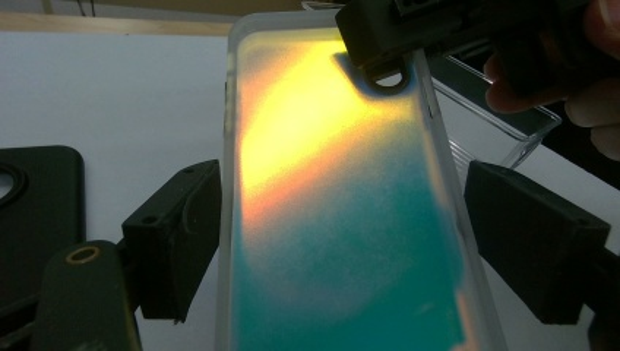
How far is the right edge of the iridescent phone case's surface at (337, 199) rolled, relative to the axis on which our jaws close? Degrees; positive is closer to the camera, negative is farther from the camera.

2

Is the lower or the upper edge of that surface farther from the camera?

the upper edge

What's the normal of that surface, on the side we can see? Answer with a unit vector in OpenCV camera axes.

(-0.03, -0.36, -0.93)

